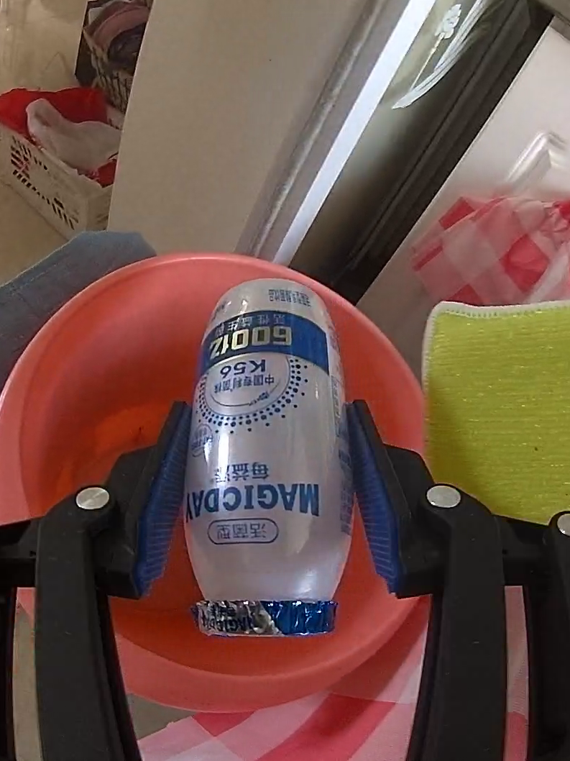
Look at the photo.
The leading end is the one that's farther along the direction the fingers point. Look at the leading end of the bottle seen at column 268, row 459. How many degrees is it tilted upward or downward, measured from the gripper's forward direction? up by 39 degrees
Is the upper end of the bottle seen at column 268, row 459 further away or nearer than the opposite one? further away
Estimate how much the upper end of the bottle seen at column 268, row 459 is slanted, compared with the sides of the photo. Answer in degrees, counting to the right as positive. 0
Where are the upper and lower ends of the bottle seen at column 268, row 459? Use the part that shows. column 270, row 279 and column 268, row 636
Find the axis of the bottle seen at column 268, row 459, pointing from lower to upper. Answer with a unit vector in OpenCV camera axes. [-0.01, -0.90, 0.43]
